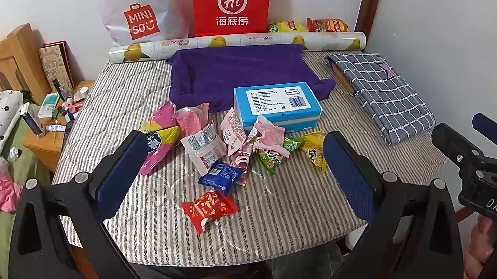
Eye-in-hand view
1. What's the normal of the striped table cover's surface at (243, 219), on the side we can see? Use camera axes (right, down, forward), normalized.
[0.08, -0.59, -0.80]
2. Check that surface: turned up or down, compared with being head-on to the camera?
up
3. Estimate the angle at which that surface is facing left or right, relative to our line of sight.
right by 4 degrees
